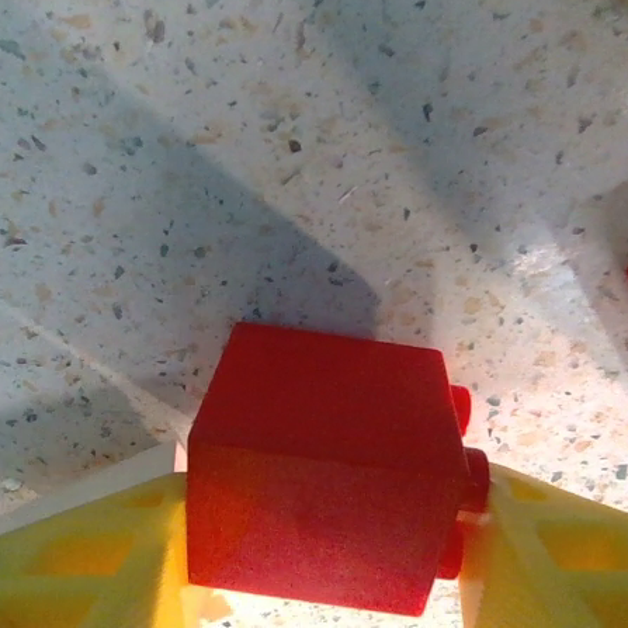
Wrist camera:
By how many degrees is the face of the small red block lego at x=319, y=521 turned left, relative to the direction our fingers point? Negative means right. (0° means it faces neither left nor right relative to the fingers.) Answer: 4
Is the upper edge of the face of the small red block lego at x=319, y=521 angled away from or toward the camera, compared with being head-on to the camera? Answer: Toward.
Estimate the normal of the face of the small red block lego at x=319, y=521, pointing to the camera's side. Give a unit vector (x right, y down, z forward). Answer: [-0.09, 0.44, -0.89]
